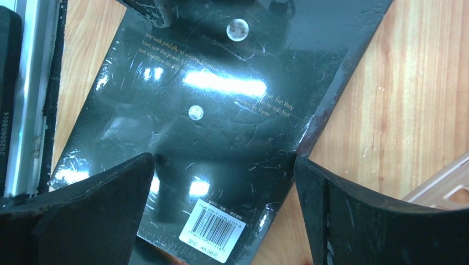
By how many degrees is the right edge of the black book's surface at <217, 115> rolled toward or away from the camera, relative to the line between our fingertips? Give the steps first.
Normal (right, down, forward): (-0.06, 0.04, -1.00)
Line between the fingertips: (1.00, -0.01, -0.01)
Result: 3 deg toward
